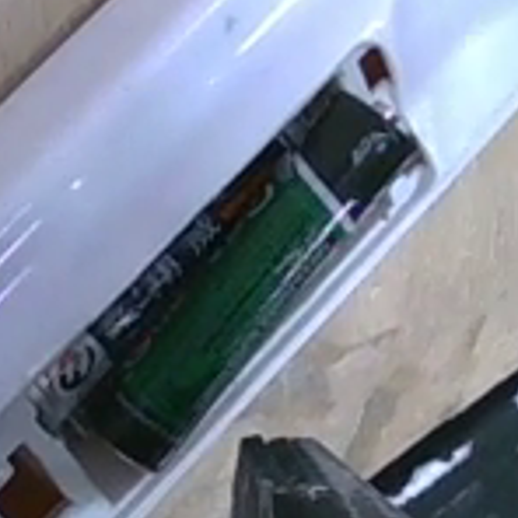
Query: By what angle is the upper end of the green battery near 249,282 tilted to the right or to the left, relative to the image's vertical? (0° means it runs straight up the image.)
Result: 37 degrees right.
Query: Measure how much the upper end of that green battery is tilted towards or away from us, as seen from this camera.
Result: 5 degrees away.
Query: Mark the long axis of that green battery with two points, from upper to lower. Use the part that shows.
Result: 380,110 and 120,452
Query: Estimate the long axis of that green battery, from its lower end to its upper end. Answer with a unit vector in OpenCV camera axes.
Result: (0.60, -0.79, 0.10)
